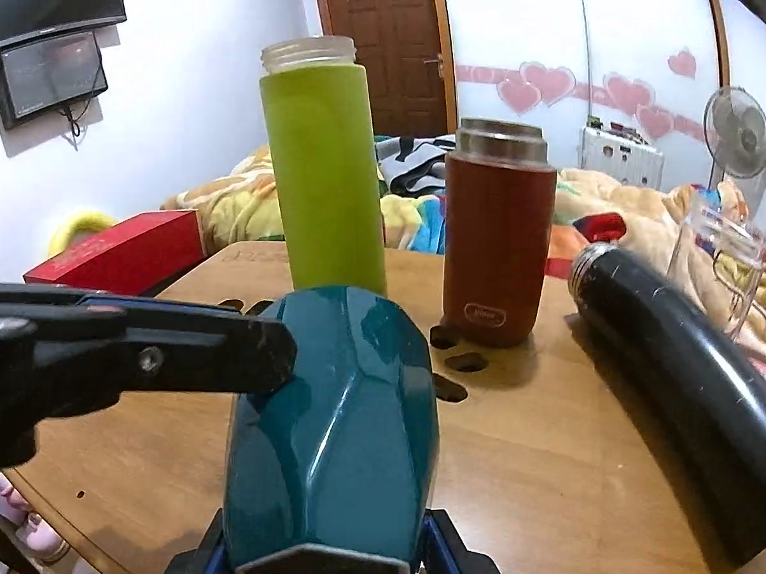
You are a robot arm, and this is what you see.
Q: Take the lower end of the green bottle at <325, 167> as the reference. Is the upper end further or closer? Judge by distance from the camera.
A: Closer
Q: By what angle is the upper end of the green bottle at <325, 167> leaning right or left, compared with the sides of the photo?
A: 11° left
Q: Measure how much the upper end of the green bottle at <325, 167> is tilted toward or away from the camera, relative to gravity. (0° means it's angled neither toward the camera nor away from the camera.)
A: 0°
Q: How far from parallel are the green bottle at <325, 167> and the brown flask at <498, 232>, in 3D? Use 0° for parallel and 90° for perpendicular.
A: 4°
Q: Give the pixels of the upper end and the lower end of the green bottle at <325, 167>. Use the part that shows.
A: <298, 39> and <349, 299>
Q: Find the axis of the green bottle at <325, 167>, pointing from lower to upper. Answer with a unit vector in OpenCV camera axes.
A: [-0.09, -0.89, -0.44]
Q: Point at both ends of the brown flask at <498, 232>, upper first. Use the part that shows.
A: <501, 121> and <485, 344>
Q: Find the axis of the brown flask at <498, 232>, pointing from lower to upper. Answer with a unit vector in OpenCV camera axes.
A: [-0.03, -0.90, -0.42]
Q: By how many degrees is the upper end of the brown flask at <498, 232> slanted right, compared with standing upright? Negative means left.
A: 0
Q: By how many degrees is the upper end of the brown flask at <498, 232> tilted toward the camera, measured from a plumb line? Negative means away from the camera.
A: -1
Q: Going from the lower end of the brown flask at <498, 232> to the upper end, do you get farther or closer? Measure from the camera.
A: Closer
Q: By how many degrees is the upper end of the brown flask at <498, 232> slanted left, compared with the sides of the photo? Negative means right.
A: -4
